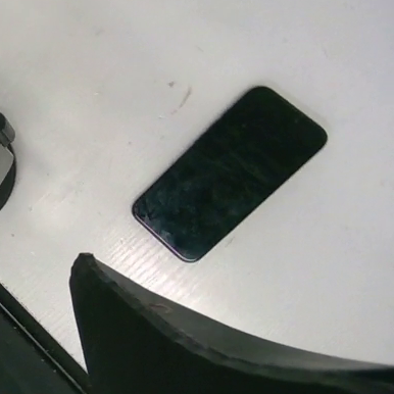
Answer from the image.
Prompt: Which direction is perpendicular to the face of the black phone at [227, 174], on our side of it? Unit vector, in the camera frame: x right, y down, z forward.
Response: (0.22, -0.02, -0.97)

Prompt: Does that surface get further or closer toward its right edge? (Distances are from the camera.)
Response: Further

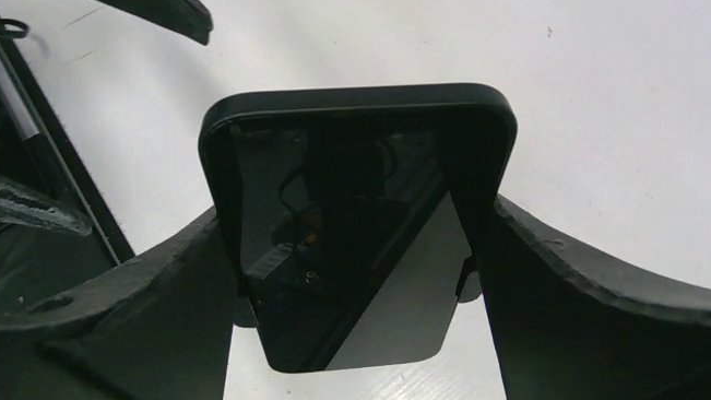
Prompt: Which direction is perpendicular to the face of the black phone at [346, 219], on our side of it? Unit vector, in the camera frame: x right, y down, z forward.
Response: (0.09, 0.70, -0.71)

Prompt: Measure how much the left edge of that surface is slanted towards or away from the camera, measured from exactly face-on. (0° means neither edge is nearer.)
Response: Towards by 6°

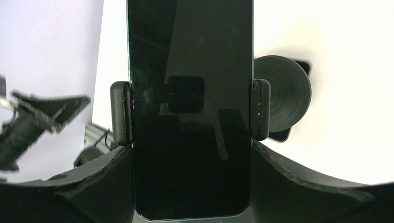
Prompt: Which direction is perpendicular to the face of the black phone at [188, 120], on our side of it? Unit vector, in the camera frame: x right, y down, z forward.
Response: (0.08, 0.09, -0.99)

